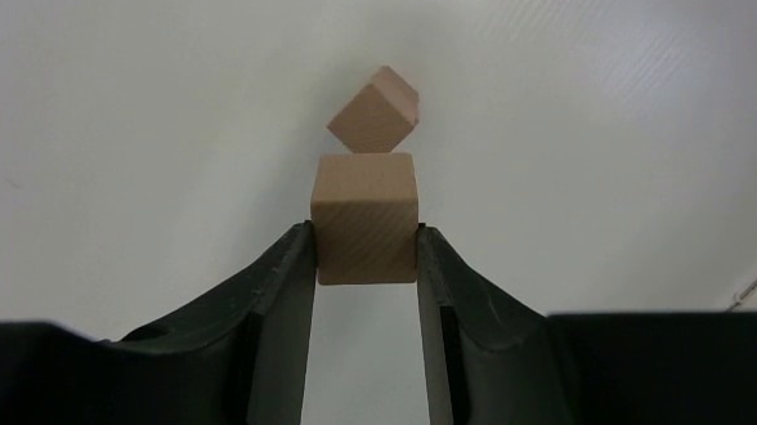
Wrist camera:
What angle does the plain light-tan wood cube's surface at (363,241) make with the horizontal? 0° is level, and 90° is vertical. 6°
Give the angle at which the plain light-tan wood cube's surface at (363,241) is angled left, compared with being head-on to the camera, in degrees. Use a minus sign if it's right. 7
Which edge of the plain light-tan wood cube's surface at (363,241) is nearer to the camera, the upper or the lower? the upper edge
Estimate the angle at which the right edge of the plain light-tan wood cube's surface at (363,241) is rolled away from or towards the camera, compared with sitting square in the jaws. 3° towards the camera
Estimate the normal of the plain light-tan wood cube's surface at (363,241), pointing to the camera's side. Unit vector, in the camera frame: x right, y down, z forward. [-0.07, 0.49, -0.87]
